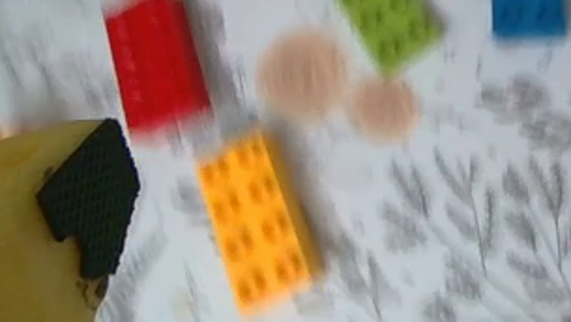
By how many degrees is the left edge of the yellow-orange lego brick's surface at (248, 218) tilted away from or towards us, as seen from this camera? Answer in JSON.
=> {"direction": "away", "degrees": 23}
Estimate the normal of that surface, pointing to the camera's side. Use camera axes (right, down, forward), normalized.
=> (-0.36, -0.06, -0.93)
